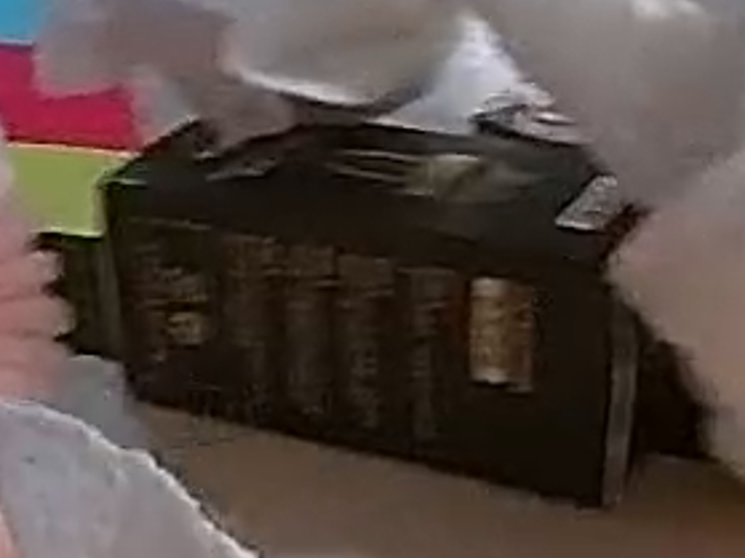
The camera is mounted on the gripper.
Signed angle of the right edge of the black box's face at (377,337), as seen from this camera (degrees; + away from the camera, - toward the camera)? -29
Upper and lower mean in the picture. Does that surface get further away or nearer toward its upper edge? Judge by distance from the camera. nearer
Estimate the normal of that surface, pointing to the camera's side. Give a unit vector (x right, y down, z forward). (-0.45, 0.37, -0.81)
